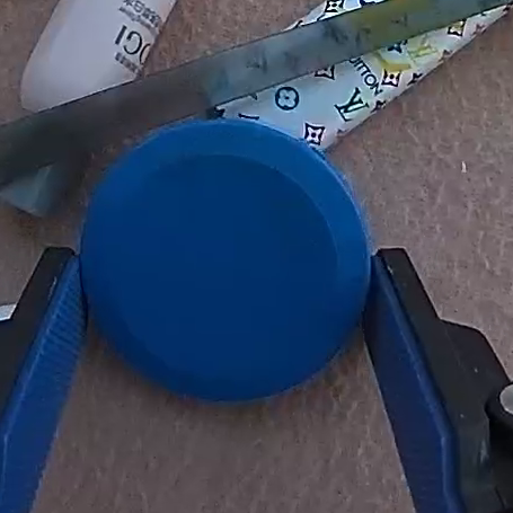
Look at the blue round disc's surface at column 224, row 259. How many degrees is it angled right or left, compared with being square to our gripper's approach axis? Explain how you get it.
Normal (right, down, forward): x=-0.03, y=0.19, z=-0.98
Fingers: x=-0.05, y=-0.48, z=0.87
Result: 5 deg left
